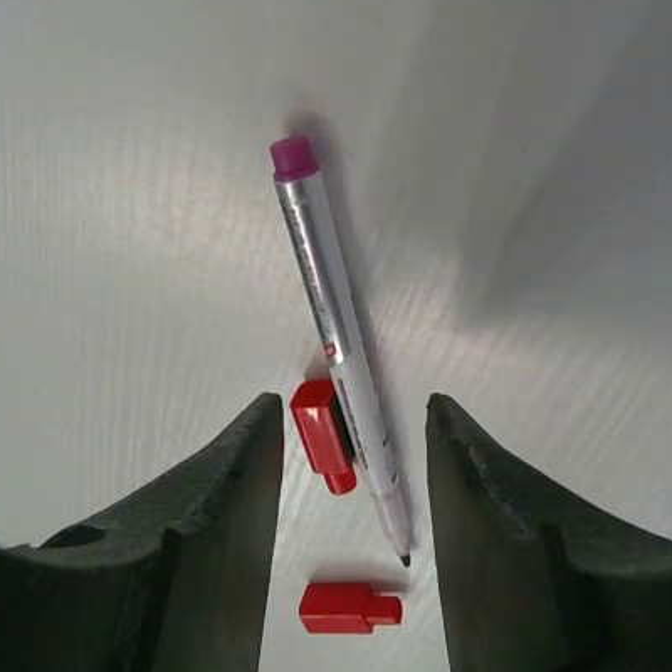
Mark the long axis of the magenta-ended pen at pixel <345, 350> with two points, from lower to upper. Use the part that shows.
<407, 565> and <284, 139>

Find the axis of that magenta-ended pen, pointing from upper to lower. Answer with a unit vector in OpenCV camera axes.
(0.25, 0.86, 0.45)

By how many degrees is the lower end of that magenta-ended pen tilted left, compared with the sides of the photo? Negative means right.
-16

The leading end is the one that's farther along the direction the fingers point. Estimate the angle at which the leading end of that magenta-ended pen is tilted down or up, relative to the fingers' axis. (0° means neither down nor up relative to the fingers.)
Up by 66°

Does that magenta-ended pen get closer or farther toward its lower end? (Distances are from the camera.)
Farther

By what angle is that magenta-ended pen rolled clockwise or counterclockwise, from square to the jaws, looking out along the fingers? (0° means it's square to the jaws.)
Counterclockwise by 15°

